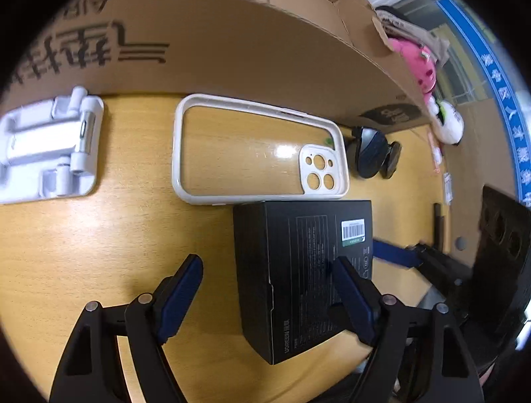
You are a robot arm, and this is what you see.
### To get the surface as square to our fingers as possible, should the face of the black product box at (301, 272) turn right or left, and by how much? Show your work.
Normal (right, down, forward): x=0.49, y=-0.08, z=-0.87
Fingers: x=-0.01, y=-0.27, z=0.96
Result: turn it left by 30°

